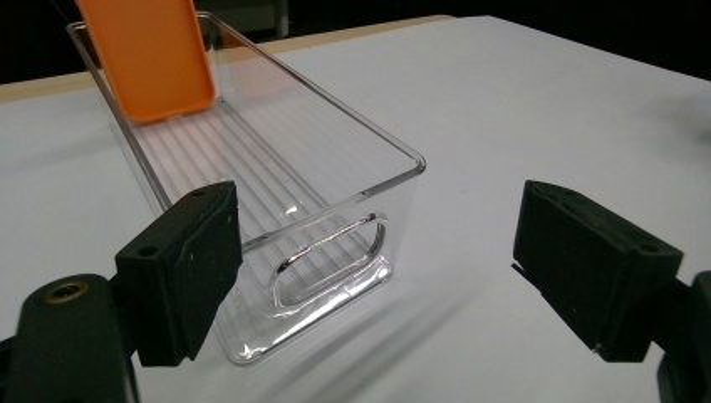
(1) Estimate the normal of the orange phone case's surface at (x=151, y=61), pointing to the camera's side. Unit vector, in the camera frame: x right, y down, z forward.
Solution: (0.55, 0.36, -0.75)
